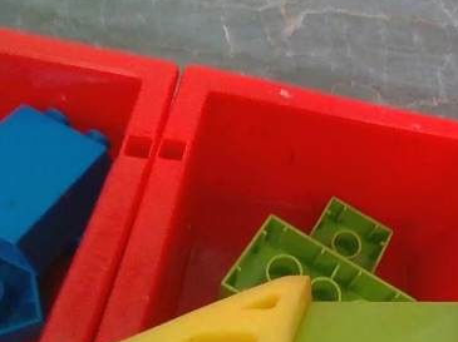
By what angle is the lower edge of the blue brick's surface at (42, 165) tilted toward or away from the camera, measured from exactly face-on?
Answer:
27 deg toward.
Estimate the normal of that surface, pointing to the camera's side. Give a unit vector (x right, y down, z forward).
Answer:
[0.09, -0.44, -0.89]
